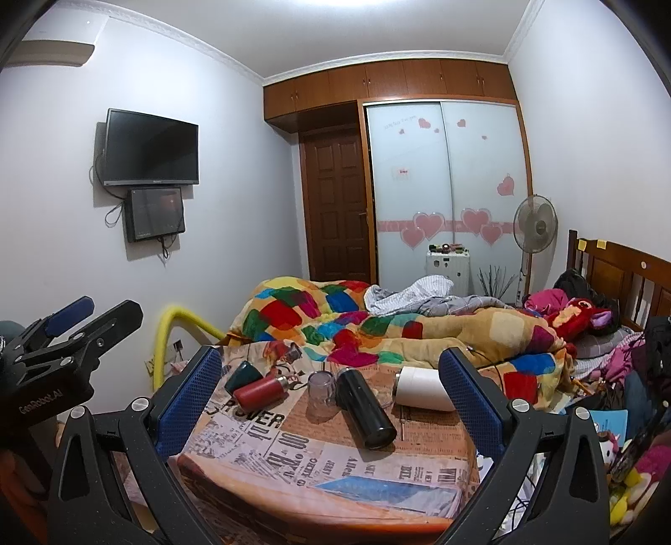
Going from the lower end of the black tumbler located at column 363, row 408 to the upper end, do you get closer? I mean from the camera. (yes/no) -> No.
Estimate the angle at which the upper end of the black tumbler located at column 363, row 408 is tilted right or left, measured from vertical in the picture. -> 30 degrees left.
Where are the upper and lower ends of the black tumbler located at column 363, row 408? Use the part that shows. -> column 341, row 370 and column 386, row 446
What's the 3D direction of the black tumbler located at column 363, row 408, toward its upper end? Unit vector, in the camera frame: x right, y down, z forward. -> x=-0.29, y=-0.23, z=0.93
